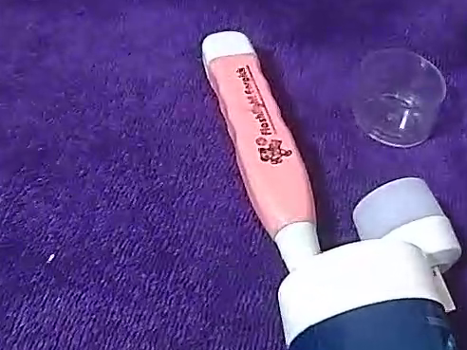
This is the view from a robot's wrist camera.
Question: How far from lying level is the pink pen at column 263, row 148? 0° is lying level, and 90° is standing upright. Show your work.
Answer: Ends: upper column 217, row 32; lower column 305, row 265
Axis, lower to upper (right, down, forward): [-0.25, -0.78, 0.57]
Up: [0.04, -0.58, -0.81]
Result: 1°

